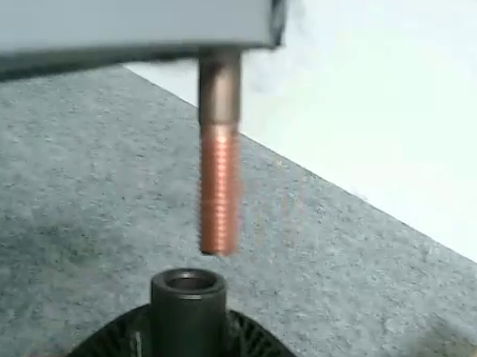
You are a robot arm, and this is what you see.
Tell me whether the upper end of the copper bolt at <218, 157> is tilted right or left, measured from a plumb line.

left

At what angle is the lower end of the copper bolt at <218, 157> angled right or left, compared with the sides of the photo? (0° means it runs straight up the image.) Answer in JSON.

{"direction": "left", "degrees": 1}

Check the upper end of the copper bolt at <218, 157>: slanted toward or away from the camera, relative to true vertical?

away

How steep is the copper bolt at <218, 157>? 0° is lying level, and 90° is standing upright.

56 deg

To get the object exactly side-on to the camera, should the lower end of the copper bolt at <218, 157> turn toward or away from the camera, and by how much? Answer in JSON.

{"turn": "away", "degrees": 6}

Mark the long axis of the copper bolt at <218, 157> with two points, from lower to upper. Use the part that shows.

<216, 255> and <220, 52>

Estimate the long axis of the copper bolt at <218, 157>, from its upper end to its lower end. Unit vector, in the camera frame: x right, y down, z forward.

(-0.02, 1.00, -0.06)

